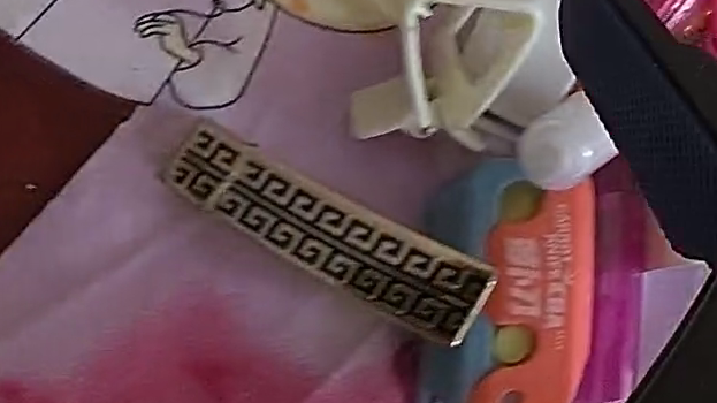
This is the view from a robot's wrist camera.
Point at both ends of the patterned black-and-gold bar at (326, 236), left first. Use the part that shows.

(178, 145) and (481, 314)

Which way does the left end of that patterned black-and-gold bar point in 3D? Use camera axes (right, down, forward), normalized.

(-0.85, -0.50, 0.13)

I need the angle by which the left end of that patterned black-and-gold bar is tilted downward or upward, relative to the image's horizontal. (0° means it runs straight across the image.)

29 degrees upward.

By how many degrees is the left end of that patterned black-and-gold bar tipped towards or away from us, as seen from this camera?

9 degrees away from us.

